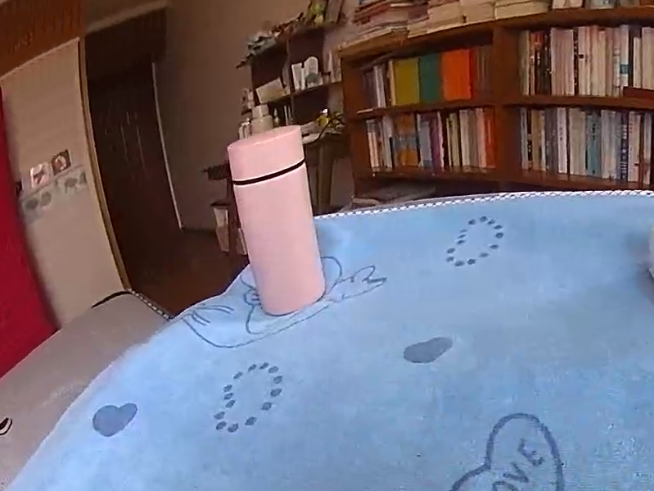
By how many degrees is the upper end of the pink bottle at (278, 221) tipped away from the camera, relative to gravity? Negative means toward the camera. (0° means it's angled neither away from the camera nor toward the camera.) -3
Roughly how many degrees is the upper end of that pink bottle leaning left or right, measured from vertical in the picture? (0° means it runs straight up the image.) Left by 9 degrees
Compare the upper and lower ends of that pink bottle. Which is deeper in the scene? Lower
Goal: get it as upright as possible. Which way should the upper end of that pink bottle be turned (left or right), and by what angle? Turn it left by 5 degrees
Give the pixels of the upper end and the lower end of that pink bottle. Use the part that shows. (267, 131) and (295, 310)
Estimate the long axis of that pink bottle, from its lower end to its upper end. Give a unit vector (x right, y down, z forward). [-0.17, -0.92, -0.36]
